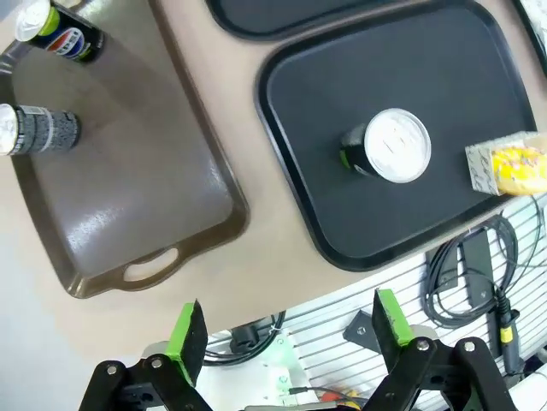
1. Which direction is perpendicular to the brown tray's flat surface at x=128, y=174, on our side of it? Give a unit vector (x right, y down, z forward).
[-0.03, 0.18, -0.98]
